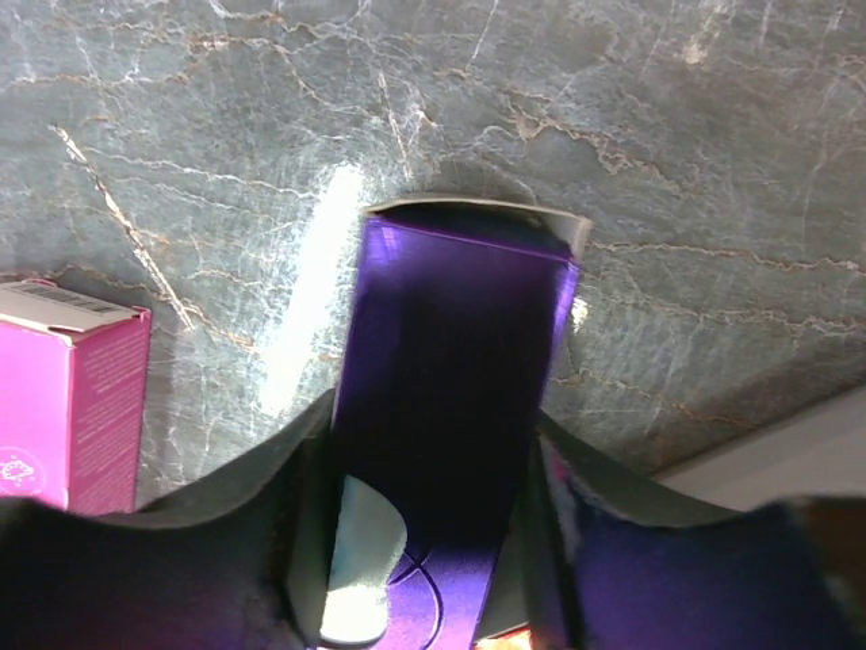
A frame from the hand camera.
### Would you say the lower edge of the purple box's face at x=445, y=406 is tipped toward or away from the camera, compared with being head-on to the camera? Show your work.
Normal (right, down, forward): (-0.07, 0.26, -0.96)
Result: away

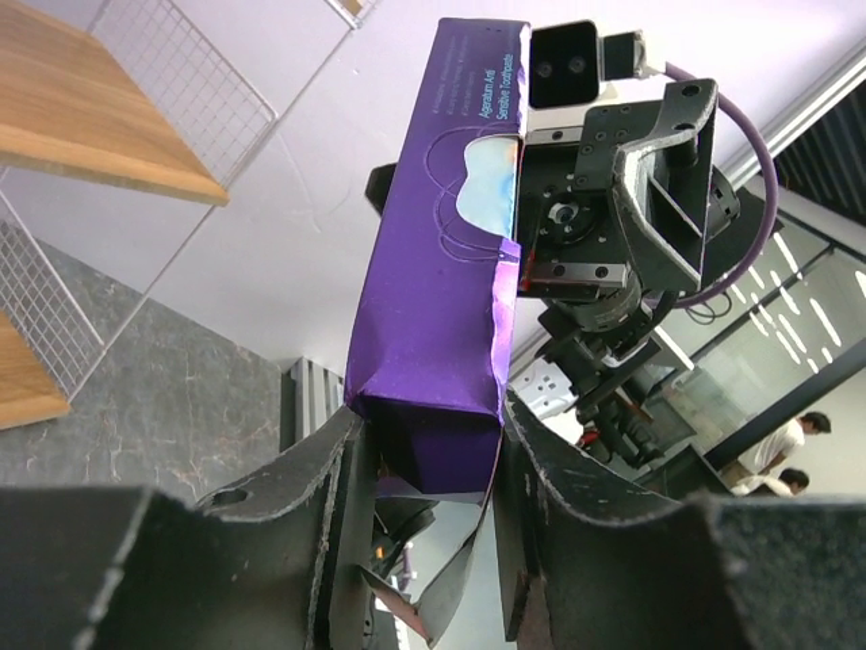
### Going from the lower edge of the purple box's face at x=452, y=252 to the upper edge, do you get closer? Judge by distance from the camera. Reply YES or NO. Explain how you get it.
Normal (right, down, forward): (-0.02, -0.57, -0.82)
Result: NO

